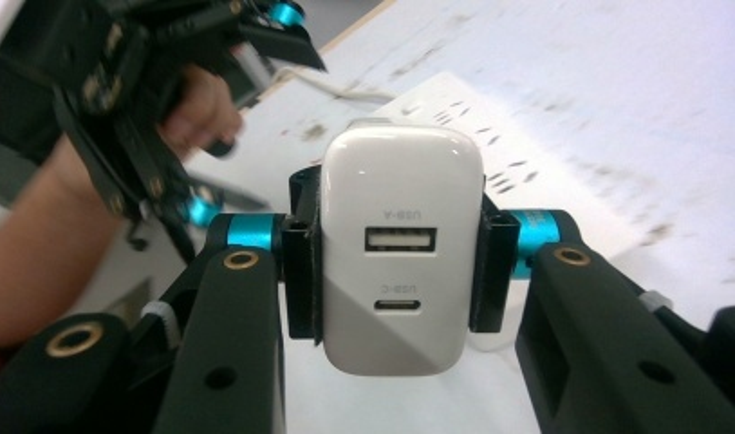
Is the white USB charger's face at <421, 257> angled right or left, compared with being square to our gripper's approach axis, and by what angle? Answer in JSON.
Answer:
{"direction": "left", "degrees": 4}
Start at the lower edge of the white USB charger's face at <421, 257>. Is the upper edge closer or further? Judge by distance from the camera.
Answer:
closer
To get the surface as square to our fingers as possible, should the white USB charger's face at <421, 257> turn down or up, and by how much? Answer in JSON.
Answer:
{"turn": "down", "degrees": 4}
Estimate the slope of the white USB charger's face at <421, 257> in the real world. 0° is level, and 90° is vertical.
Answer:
60°
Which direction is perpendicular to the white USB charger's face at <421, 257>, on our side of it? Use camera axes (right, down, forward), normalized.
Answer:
(-0.02, 0.23, -0.97)
